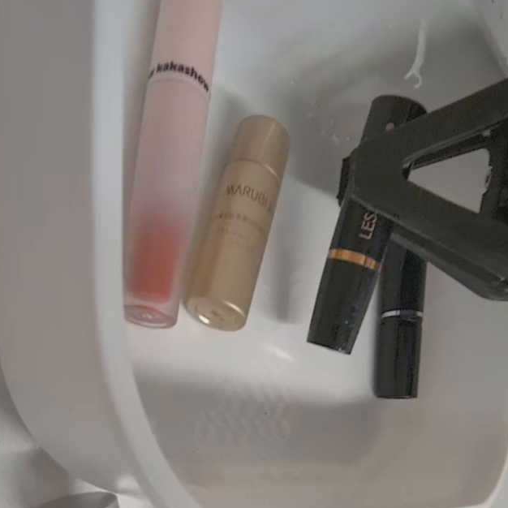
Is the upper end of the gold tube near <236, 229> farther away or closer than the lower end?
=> Farther away.
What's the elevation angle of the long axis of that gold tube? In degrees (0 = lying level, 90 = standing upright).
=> 2 degrees.
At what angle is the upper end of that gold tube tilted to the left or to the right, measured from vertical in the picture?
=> 15 degrees right.
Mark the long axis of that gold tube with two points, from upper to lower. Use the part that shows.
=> <267, 116> and <210, 327>
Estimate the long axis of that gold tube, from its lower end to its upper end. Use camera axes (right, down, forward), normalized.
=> [0.24, -0.85, 0.46]
